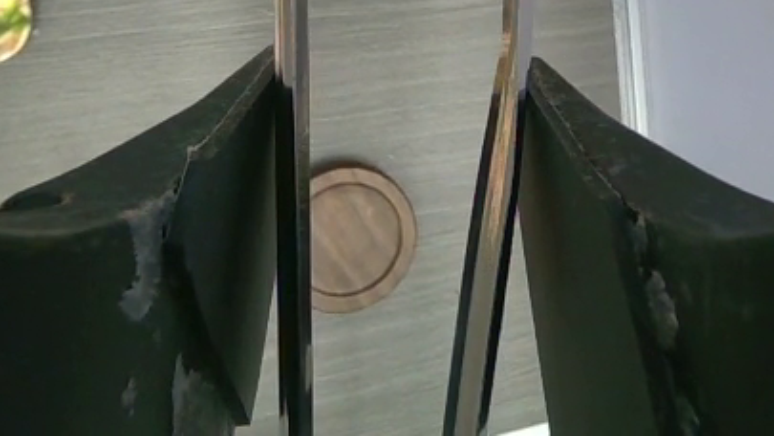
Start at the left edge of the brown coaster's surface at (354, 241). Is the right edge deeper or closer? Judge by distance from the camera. deeper
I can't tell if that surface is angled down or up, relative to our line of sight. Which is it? down
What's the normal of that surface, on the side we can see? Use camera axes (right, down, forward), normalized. [0.25, 0.30, -0.92]
